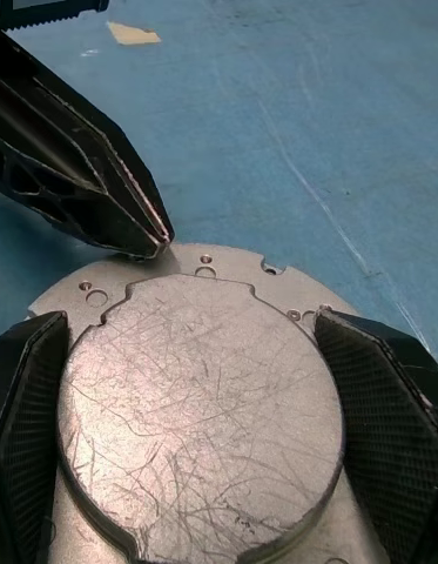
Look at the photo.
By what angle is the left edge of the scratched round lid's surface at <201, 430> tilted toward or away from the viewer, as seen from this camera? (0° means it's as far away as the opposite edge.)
5 degrees toward the viewer
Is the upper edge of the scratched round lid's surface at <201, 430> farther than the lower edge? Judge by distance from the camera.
Yep
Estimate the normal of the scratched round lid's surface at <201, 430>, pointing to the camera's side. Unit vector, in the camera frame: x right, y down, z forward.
x=0.10, y=-0.70, z=-0.70
